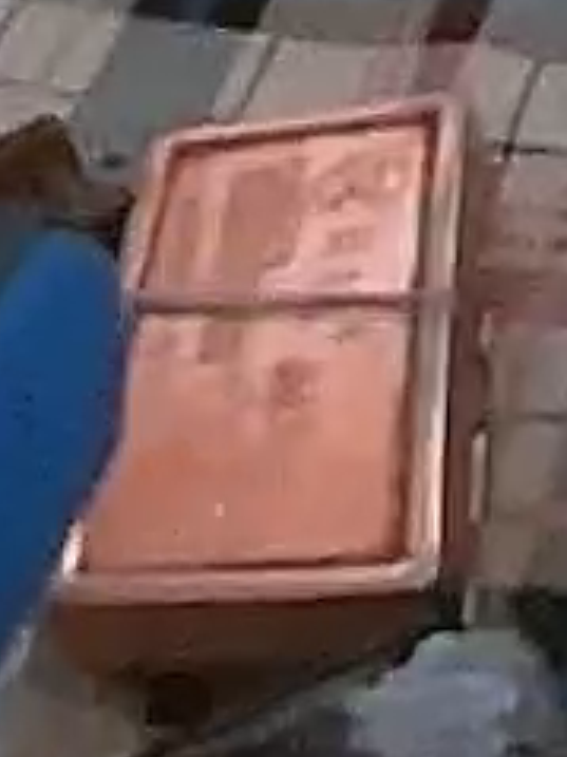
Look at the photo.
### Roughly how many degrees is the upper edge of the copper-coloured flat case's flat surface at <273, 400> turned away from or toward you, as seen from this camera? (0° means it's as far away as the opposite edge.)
42 degrees away from me.

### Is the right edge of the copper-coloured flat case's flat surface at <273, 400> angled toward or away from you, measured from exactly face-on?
Toward me.

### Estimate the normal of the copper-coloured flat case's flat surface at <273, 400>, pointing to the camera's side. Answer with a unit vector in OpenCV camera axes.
[-0.30, -0.65, -0.70]

